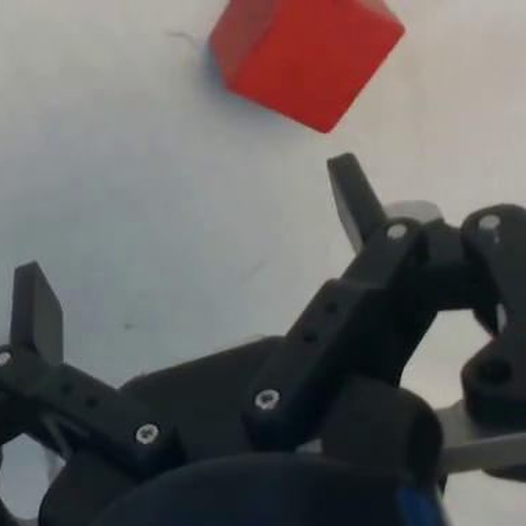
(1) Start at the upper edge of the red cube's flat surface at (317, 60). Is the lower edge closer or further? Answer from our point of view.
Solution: Further.
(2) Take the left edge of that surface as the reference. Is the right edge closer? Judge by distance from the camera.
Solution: No.
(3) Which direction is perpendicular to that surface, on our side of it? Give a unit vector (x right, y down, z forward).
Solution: x=0.20, y=0.61, z=-0.77
